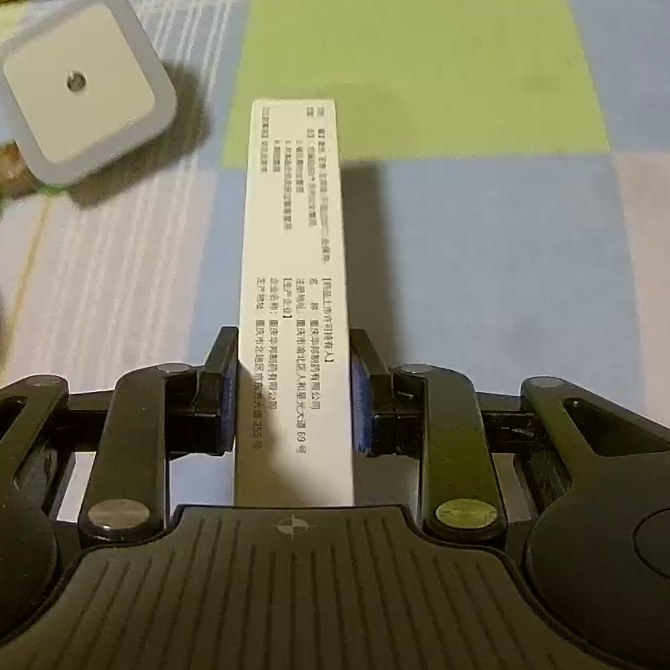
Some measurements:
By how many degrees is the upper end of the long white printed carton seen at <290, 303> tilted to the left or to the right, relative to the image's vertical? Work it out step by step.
Ends: upper <289, 98>; lower <291, 507>
Result: 0 degrees
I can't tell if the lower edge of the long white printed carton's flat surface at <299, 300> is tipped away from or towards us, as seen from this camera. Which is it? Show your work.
Normal (right, down, forward): (0.05, -0.31, -0.95)
Result: towards us
